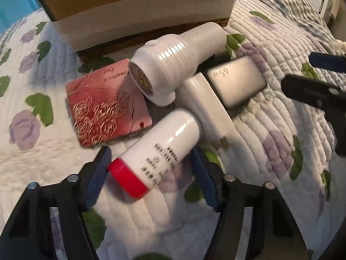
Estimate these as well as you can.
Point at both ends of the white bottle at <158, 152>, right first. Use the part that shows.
<194, 117> and <120, 185>
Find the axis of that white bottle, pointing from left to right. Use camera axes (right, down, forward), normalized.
x=0.67, y=-0.64, z=0.37
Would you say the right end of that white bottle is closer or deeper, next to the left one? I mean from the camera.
Deeper.
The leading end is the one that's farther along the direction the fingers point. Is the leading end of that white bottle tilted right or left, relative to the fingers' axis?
Right.
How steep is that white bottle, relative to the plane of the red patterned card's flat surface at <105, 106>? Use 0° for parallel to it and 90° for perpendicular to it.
15°.
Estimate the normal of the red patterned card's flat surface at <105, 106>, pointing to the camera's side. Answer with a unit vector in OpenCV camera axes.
x=0.15, y=-0.01, z=-0.99
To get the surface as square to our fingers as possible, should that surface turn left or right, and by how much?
Turn it right by 1°.
